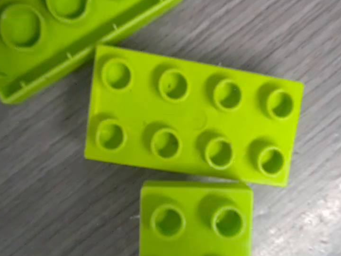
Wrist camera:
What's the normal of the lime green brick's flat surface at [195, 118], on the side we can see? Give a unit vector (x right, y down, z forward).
(0.04, 0.03, -1.00)
